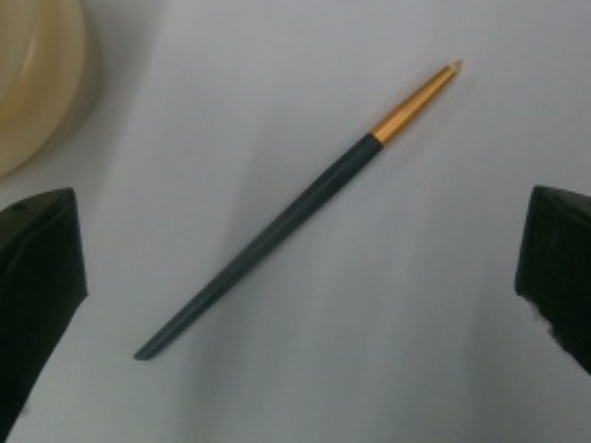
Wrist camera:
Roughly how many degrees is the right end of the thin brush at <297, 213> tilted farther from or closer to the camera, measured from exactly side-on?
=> 1° closer
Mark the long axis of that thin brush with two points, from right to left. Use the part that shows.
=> <459, 62> and <137, 360>
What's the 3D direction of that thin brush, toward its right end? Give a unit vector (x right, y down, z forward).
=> (0.73, -0.68, -0.03)
